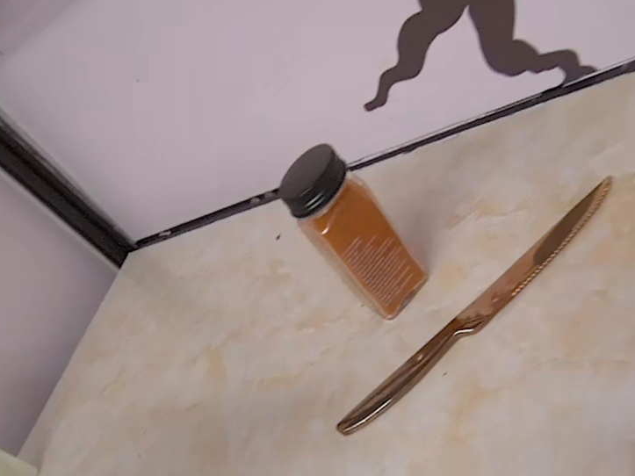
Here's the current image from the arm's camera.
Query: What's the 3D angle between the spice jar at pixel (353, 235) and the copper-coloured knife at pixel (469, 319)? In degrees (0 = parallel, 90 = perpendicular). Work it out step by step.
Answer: Ends: upper (296, 160); lower (407, 305)
Axis, lower to upper (right, down, forward): [-0.62, -0.68, -0.39]
Other ends: right (617, 185); left (342, 435)
Other axis, left to right: [0.75, -0.66, -0.01]
Result: 89°.
